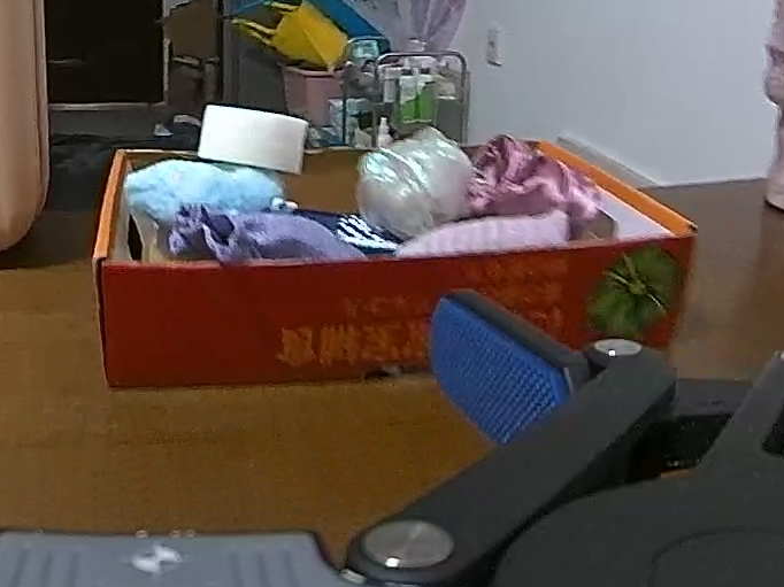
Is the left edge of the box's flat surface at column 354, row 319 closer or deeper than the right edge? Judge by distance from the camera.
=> Closer.
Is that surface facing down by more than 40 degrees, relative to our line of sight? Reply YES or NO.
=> NO
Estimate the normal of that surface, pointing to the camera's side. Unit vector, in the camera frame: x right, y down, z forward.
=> x=0.25, y=0.44, z=-0.86
